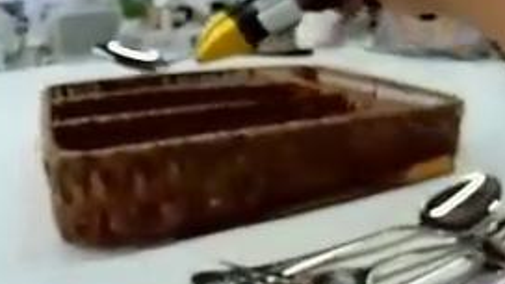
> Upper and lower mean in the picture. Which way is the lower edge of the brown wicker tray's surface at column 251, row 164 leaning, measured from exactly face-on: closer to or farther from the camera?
Farther from the camera.
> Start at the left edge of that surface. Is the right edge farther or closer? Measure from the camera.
Farther.
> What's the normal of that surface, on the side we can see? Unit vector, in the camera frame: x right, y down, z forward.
x=0.50, y=0.22, z=-0.84
